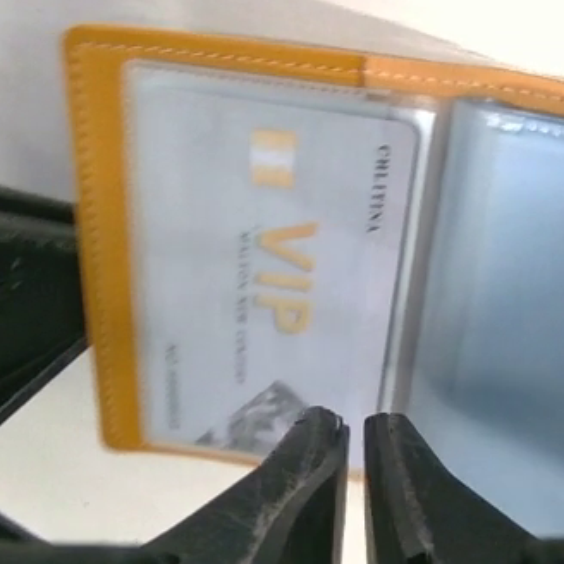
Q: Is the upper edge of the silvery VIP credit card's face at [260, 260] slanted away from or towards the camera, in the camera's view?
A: Towards the camera.
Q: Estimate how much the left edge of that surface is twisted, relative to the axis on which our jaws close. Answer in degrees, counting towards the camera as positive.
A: -11
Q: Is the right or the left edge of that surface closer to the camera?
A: The right edge.
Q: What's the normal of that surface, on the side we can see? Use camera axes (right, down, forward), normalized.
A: [-0.29, 0.42, -0.86]
